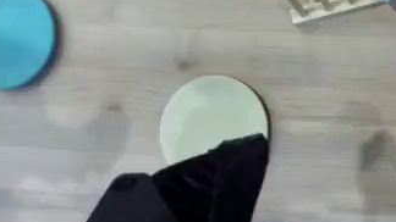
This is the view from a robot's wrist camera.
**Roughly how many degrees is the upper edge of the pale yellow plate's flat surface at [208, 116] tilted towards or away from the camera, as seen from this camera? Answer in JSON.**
{"direction": "away", "degrees": 3}

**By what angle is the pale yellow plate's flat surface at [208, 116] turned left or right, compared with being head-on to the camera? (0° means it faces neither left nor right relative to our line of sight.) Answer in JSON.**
{"direction": "left", "degrees": 25}

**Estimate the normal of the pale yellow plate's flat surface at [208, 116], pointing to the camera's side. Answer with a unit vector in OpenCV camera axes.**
(-0.44, -0.06, -0.90)

